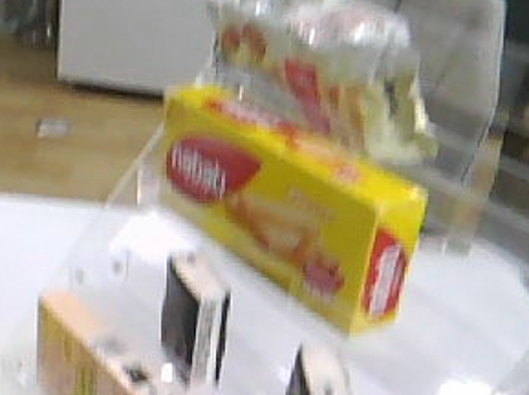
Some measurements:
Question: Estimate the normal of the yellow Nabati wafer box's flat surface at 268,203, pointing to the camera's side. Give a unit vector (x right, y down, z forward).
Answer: [-0.76, 0.22, -0.62]

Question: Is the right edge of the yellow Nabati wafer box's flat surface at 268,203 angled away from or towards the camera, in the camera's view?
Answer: Towards

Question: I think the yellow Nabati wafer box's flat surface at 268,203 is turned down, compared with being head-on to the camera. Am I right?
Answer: Yes

